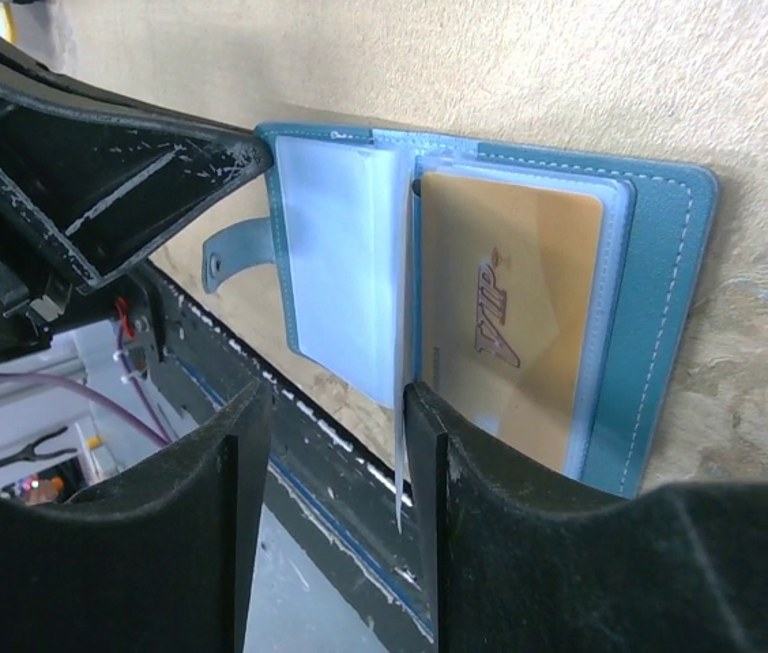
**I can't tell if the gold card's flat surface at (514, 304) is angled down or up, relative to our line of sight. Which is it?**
down

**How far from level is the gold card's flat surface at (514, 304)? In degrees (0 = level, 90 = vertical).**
4°

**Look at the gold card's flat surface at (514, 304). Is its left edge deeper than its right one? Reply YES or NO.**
YES

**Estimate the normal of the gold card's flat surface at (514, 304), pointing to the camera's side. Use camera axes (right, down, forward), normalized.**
(-0.73, 0.36, -0.58)

